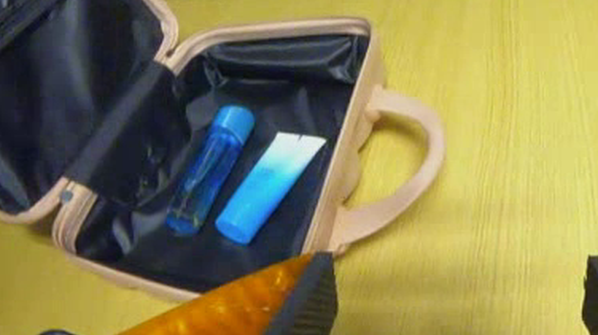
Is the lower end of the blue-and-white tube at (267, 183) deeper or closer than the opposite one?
closer
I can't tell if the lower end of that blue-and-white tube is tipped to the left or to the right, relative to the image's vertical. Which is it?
left
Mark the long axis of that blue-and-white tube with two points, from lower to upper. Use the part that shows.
(227, 238) and (307, 129)
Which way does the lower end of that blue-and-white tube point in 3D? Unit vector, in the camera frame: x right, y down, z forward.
(-0.43, 0.68, -0.60)
